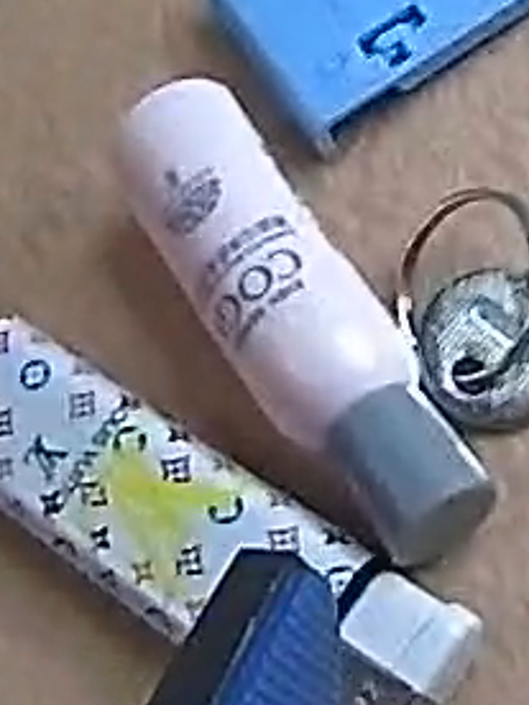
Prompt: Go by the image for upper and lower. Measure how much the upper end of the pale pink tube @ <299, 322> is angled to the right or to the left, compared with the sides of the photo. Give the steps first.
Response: Ends: upper <139, 99>; lower <466, 539>
Result: to the left by 37 degrees

